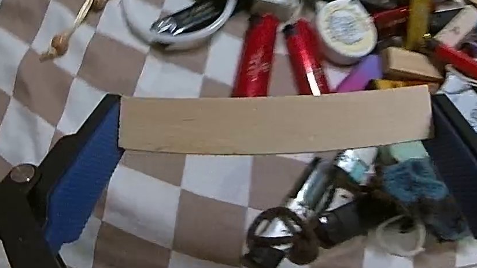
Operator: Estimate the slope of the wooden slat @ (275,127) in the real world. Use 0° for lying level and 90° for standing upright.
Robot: 17 deg
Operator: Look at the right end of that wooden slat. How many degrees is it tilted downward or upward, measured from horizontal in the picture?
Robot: 2 deg up
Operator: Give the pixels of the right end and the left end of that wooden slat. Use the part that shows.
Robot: (431,113) and (119,123)
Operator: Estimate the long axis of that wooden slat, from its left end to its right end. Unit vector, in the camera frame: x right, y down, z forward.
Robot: [0.99, -0.01, -0.11]
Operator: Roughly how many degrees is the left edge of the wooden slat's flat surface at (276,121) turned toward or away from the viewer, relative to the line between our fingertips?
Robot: 2 deg away
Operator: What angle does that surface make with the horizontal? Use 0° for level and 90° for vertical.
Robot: 21 deg
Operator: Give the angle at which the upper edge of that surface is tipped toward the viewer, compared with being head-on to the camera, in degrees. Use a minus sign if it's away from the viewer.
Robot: -4
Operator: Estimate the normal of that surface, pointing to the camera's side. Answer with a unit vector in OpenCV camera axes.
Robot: [-0.11, -0.04, -0.99]
